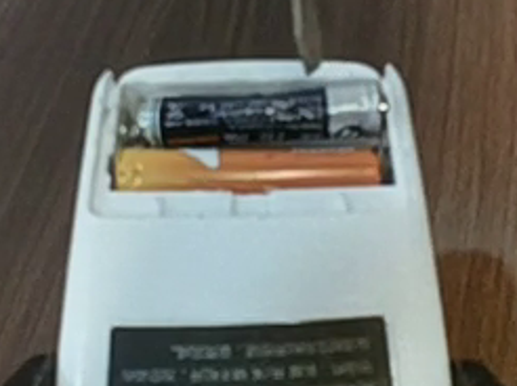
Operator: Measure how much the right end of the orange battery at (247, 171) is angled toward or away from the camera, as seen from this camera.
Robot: toward by 4°
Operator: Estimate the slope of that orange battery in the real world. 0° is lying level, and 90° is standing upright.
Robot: 23°
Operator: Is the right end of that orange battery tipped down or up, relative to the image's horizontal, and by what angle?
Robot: 0°
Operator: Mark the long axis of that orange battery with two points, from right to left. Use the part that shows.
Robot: (381, 168) and (114, 170)
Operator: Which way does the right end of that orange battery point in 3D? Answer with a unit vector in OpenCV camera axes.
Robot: [1.00, 0.00, -0.05]
